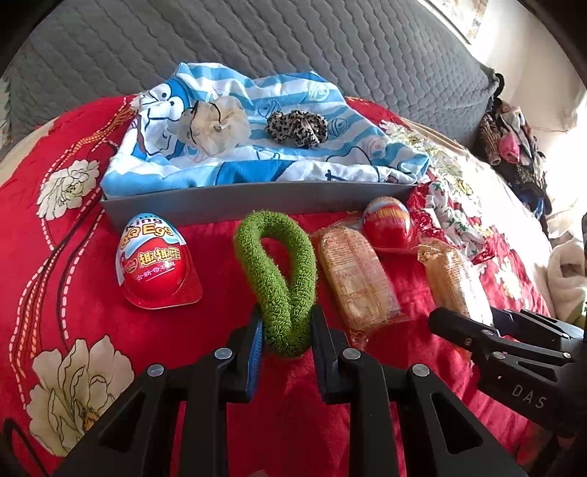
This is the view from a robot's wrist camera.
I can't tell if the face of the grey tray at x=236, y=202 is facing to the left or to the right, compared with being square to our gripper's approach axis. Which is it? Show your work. Normal (right, down, forward): x=0.28, y=0.79, z=-0.54
Fingers: x=-0.03, y=-0.21, z=0.98
Result: right
